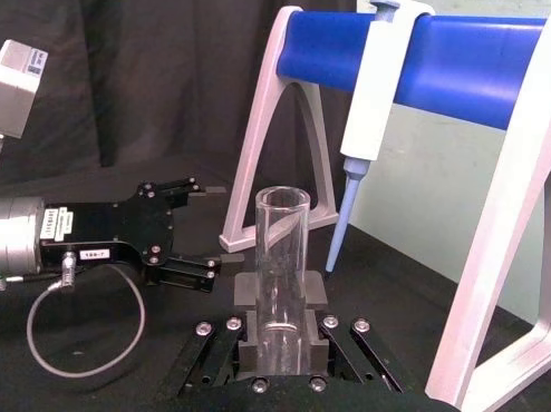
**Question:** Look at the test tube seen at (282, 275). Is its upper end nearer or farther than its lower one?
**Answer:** nearer

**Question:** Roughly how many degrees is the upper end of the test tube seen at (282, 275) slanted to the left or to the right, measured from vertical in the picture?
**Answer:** 0 degrees

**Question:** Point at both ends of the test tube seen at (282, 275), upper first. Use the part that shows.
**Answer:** (282, 186) and (283, 375)

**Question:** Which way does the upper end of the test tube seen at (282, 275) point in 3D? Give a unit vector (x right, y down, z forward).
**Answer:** [-0.01, -0.94, -0.35]

